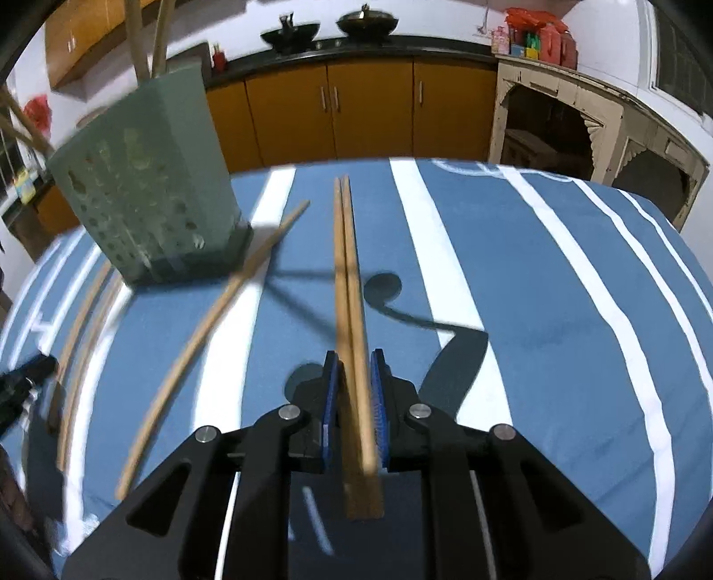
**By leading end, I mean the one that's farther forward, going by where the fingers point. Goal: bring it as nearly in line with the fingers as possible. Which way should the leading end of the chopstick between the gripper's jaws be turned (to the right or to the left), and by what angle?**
turn it 5° to the right

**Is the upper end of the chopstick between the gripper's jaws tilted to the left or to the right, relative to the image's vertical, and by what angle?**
4° to the left

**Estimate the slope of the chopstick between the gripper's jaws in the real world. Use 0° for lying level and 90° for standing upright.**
1°

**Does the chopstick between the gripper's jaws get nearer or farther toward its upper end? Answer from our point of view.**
farther

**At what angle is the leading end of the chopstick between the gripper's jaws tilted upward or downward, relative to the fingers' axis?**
34° upward

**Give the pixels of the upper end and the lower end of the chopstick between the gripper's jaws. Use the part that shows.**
340,176 and 365,519

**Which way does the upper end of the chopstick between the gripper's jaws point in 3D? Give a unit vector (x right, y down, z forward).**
[-0.07, -0.75, 0.66]

